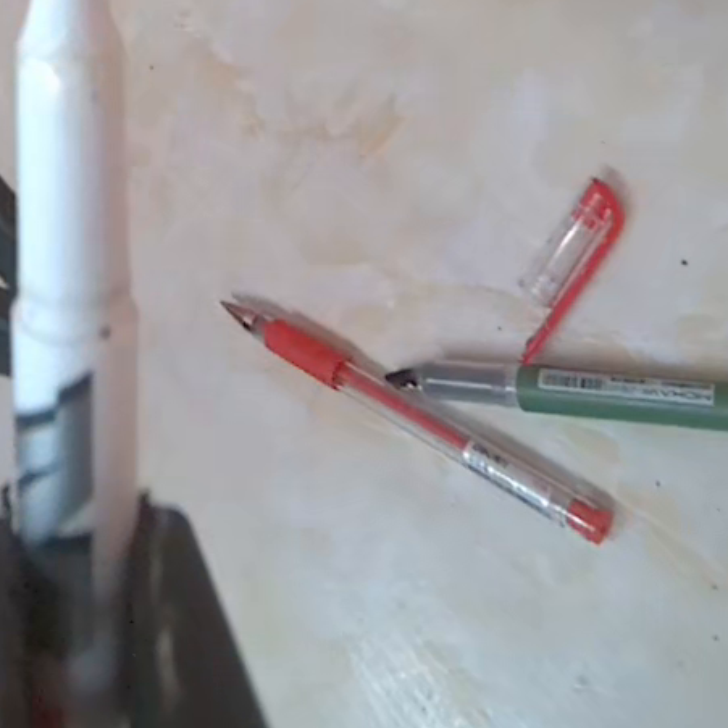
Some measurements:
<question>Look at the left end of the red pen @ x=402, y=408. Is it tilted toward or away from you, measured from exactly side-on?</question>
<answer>away from me</answer>
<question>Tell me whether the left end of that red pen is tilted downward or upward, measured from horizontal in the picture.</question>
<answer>upward</answer>
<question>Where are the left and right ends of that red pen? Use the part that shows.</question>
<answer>x=225, y=299 and x=608, y=534</answer>
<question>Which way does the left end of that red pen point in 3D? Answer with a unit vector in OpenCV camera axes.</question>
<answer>(-0.76, -0.39, 0.52)</answer>
